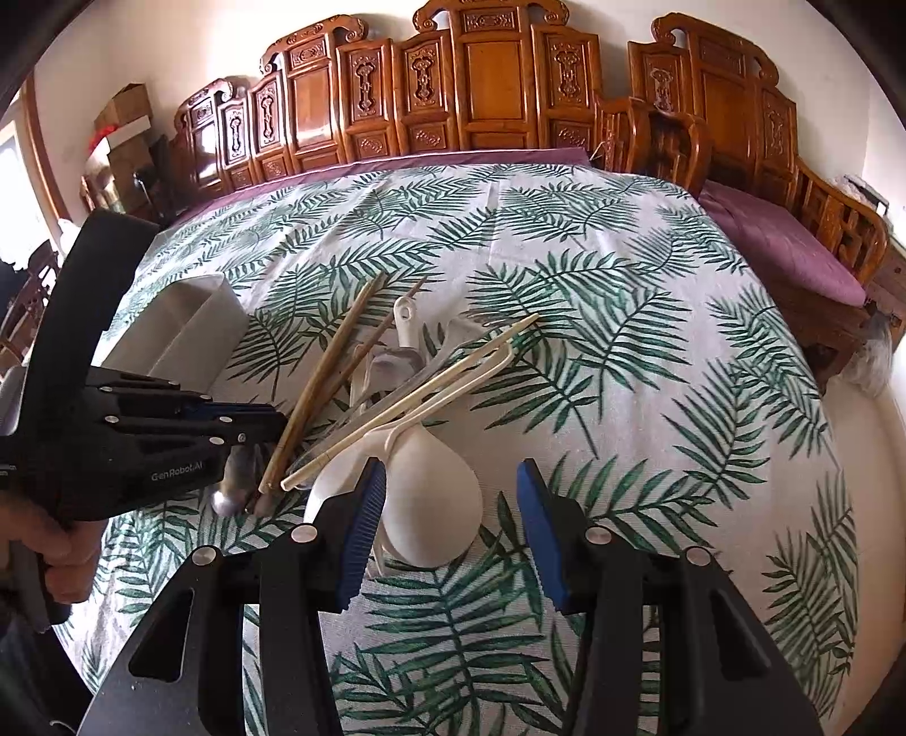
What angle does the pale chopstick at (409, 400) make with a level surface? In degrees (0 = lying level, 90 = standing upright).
5°
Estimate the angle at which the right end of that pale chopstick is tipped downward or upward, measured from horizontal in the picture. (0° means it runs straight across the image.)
up by 34°
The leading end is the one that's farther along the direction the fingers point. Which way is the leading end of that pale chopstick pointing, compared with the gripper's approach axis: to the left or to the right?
right
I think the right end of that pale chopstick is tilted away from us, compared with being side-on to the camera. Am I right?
yes
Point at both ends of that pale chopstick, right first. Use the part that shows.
(538, 314) and (281, 486)
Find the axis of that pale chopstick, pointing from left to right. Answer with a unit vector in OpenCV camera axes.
(0.75, -0.49, 0.44)
